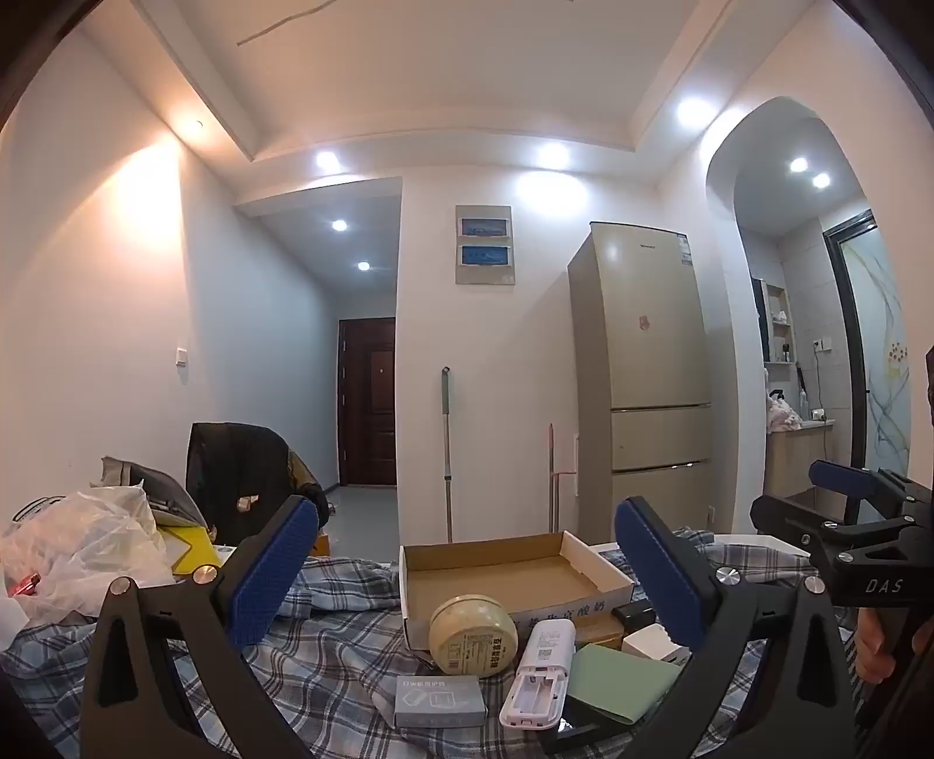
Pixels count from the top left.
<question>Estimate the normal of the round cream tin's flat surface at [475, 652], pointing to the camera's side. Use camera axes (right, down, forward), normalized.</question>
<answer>(0.16, -0.04, -0.99)</answer>
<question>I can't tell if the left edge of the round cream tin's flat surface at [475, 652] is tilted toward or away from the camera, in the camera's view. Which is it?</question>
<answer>Toward.</answer>
